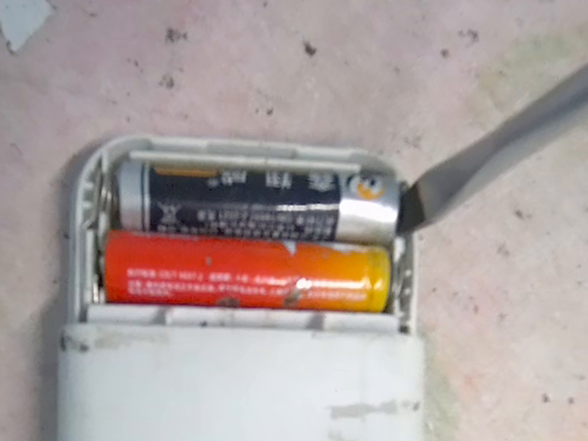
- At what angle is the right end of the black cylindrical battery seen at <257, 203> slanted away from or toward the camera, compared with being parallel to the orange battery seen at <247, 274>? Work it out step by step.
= Ends: right <398, 214>; left <117, 192>
Axis, left to right (right, down, forward): x=0.98, y=0.08, z=0.20
Other ends: right <390, 280>; left <104, 269>
Other axis, left to right: x=0.97, y=0.06, z=0.24
Result: 2° toward the camera.
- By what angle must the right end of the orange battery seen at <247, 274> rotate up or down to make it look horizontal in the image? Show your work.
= Ends: right <390, 280>; left <104, 269>
Result: Turn it 2° up.
